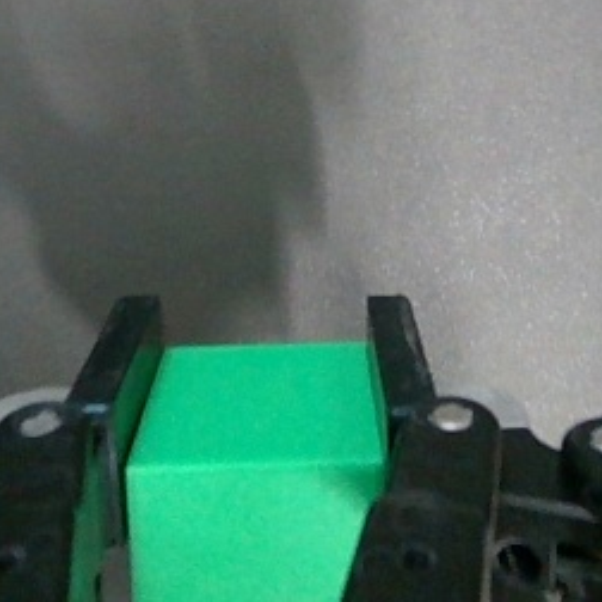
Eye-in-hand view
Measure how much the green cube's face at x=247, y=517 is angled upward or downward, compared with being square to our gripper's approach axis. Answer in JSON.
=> {"direction": "down", "degrees": 3}
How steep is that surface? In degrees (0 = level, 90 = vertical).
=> 10 degrees
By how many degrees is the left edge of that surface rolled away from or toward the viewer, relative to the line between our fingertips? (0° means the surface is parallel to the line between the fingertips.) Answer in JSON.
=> {"direction": "toward", "degrees": 1}
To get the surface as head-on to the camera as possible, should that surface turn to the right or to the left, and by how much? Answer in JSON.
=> {"turn": "right", "degrees": 4}
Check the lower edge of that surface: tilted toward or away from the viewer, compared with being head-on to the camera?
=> away
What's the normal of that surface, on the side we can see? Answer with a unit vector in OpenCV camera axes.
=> (-0.01, 0.40, -0.92)
